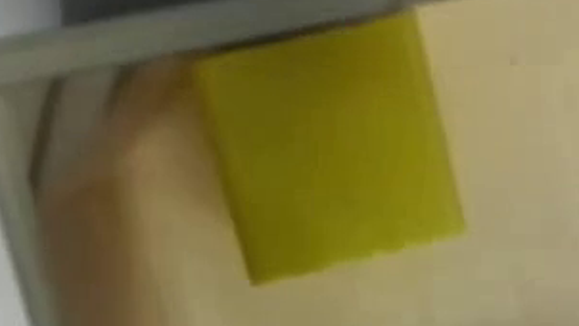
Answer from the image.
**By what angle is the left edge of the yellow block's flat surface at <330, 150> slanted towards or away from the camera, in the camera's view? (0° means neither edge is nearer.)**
towards by 4°

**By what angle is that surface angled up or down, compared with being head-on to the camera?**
down by 8°

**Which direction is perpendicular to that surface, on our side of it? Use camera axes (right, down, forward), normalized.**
(0.04, 0.14, -0.99)

